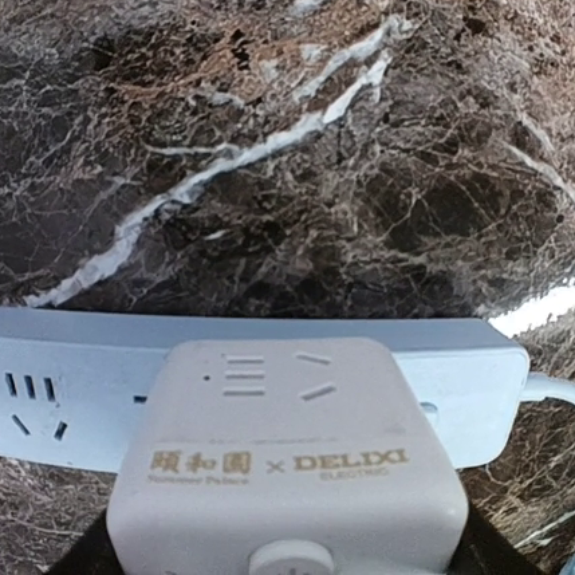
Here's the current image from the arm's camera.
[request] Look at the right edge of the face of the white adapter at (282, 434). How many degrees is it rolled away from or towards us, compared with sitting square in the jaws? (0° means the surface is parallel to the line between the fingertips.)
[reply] 2 degrees away from us
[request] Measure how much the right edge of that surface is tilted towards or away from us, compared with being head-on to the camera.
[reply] 1 degree away from us
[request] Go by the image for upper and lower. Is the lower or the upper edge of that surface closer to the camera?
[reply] the lower edge
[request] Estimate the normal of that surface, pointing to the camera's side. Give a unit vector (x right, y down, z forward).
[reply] (0.01, -0.94, -0.35)
